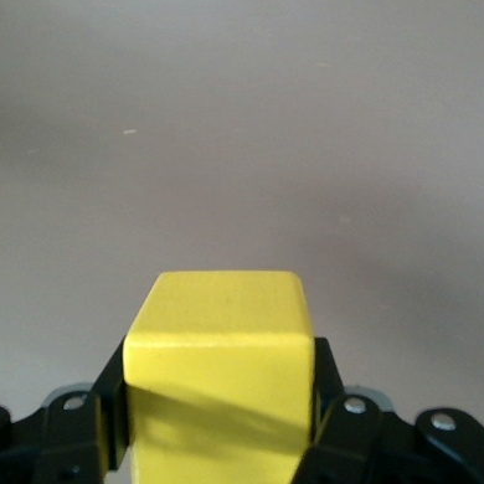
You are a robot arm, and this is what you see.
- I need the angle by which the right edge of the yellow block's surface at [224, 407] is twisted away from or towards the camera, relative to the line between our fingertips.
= away from the camera by 1°
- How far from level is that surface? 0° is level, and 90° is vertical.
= 10°
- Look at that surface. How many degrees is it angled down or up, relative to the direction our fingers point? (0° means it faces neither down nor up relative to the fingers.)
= down by 2°
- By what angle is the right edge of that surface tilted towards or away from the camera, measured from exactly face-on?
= towards the camera by 3°
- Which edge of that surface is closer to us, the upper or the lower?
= the upper edge
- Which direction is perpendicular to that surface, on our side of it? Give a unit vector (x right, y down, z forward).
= x=-0.02, y=0.26, z=-0.97
